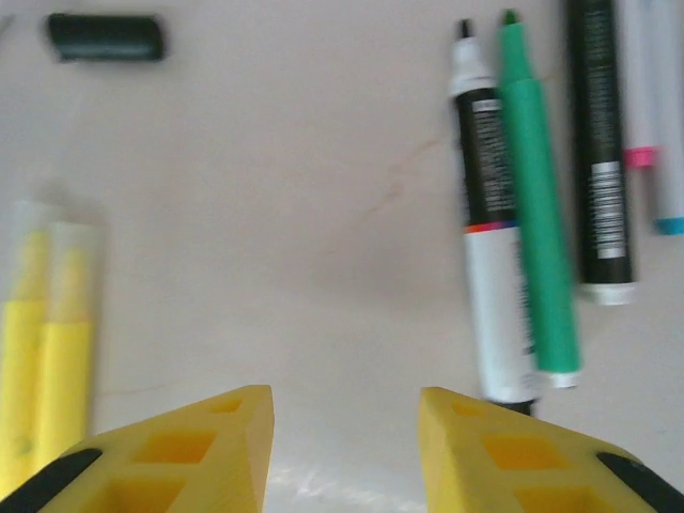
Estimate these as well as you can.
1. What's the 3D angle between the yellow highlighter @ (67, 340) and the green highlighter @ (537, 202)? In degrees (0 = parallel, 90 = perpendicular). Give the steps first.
Ends: upper (75, 224); lower (59, 467)
Axis, lower to upper (right, down, forward): [0.04, -1.00, 0.04]
Other ends: upper (509, 10); lower (562, 387)
Other axis, lower to upper: [-0.14, -0.99, 0.00]
Result: 10 degrees
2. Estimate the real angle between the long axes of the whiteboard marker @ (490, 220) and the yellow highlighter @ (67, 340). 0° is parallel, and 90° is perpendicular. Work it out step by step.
Ends: upper (466, 19); lower (511, 413)
Axis, lower to upper (right, down, forward): [-0.13, -0.99, -0.05]
Other ends: upper (75, 224); lower (59, 467)
Other axis, lower to upper: [0.04, -1.00, 0.04]
Result: 11 degrees
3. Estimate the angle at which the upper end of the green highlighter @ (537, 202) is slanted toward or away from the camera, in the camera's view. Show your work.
Ends: upper (509, 10); lower (562, 387)
Axis, lower to upper (right, down, forward): [-0.14, -0.99, 0.00]
Result: 4 degrees away
